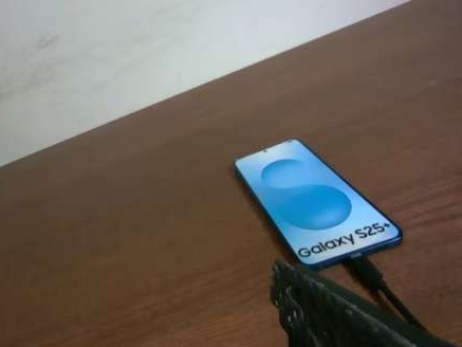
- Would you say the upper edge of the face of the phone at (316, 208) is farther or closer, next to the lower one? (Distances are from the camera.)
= Farther
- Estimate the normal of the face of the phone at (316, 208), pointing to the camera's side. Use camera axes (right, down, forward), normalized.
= [-0.22, -0.76, -0.60]
